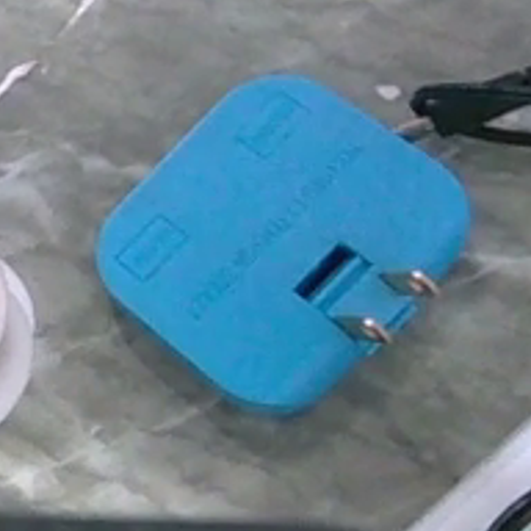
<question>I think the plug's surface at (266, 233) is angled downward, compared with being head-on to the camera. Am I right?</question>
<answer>No.</answer>
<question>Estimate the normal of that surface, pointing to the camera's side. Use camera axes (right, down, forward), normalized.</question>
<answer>x=0.00, y=-0.26, z=-0.97</answer>
